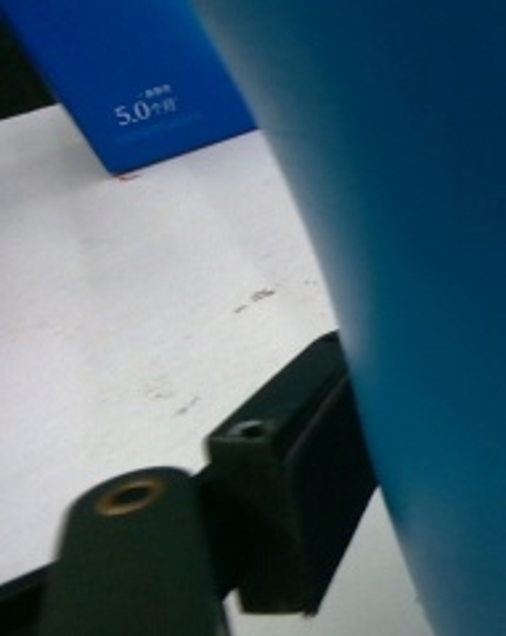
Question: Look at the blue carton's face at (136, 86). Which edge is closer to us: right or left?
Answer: left

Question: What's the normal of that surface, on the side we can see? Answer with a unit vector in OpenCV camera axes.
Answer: x=0.28, y=0.40, z=-0.87

